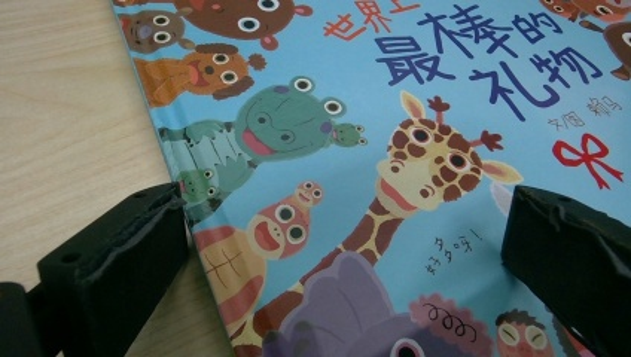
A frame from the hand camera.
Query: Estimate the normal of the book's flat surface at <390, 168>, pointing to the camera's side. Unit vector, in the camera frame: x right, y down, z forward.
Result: [0.10, -0.45, -0.89]
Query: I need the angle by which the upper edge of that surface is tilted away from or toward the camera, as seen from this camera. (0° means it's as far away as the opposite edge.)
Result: 30 deg away
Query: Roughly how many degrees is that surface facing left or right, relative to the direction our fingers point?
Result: 8 deg right
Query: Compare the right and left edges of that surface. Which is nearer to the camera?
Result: Left
